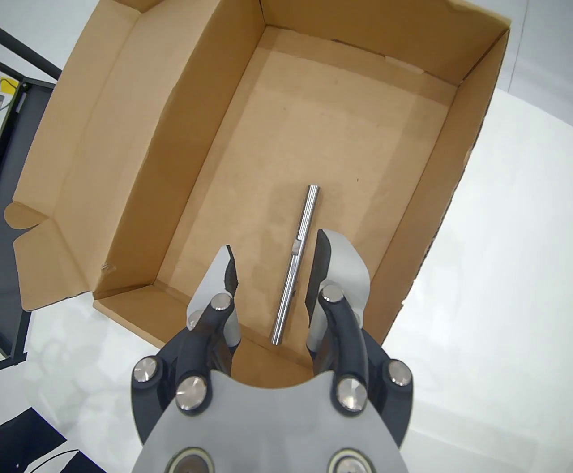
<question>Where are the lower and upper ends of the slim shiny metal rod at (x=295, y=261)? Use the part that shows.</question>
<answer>(x=274, y=345) and (x=314, y=184)</answer>
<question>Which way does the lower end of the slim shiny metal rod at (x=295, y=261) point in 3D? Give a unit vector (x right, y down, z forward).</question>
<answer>(-0.24, 0.97, 0.03)</answer>
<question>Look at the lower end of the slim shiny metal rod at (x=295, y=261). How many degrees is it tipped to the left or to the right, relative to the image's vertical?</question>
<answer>left by 14 degrees</answer>
